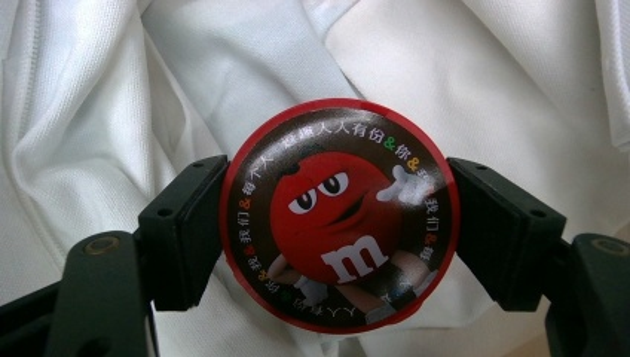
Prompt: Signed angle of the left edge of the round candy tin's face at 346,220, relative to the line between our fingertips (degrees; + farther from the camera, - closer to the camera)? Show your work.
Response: Normal (right, down, forward): [-0.04, 0.06, -1.00]
Line between the fingertips: [1.00, 0.00, 0.00]
Result: 2

